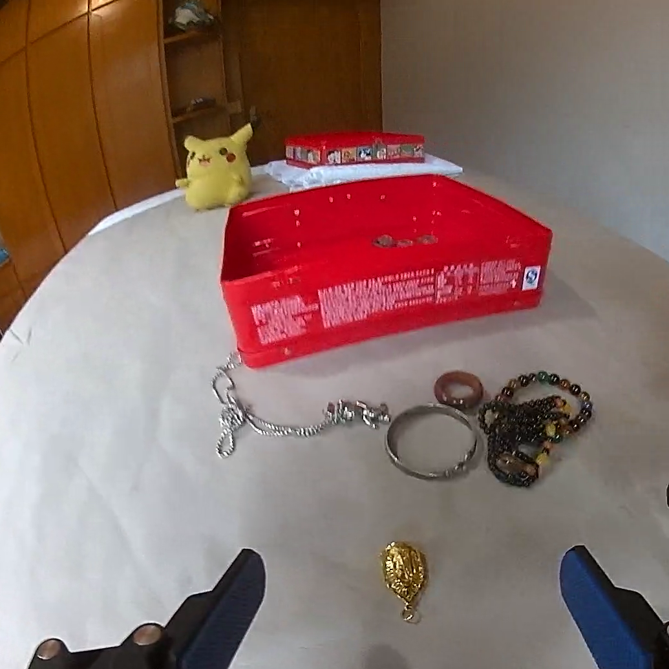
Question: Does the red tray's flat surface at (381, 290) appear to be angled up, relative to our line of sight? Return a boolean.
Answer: false

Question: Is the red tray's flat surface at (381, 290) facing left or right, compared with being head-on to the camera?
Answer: right

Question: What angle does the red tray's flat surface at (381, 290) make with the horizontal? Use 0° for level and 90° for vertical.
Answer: 89 degrees

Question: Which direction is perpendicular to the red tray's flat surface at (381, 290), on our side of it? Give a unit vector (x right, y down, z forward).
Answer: [0.22, 0.50, -0.84]

